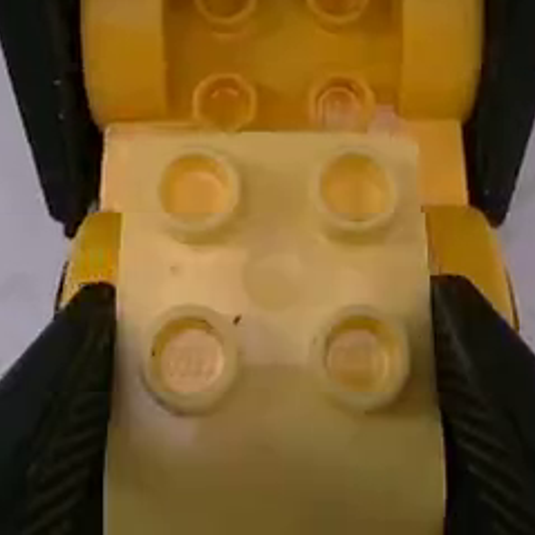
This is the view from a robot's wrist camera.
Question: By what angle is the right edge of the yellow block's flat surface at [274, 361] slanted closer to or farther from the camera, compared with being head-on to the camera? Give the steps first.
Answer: Normal (right, down, forward): (-0.03, -0.19, -0.98)
Result: closer to the camera by 2°

